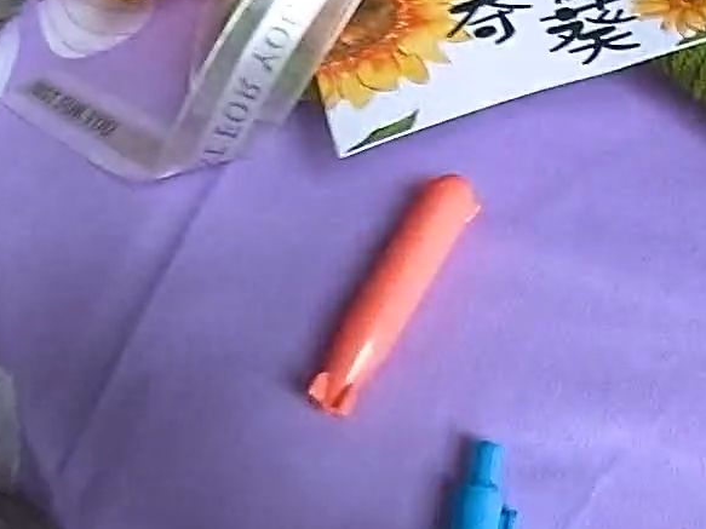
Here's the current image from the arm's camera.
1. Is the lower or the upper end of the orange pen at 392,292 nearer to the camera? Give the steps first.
Ends: lower 324,409; upper 462,177
Axis, upper to lower (right, down, forward): [-0.50, 0.82, -0.28]
Result: lower
